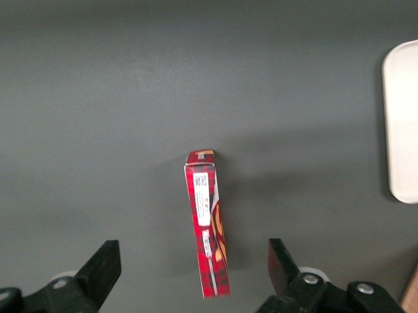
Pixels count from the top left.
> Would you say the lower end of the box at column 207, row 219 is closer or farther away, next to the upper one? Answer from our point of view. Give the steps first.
Ends: lower column 217, row 296; upper column 197, row 150
Axis, upper to lower (right, down, forward): (0.12, 0.94, 0.32)
Result: farther away
